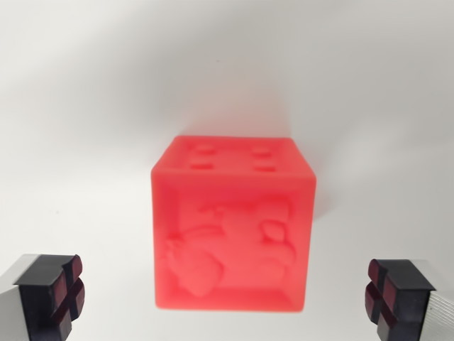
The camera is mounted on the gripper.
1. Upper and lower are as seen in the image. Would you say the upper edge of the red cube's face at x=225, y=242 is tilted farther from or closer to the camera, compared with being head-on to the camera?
closer to the camera
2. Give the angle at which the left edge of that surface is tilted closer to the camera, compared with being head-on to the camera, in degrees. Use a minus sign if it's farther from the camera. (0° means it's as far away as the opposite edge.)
-2
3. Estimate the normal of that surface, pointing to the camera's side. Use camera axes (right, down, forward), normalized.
(-0.03, 0.27, -0.96)
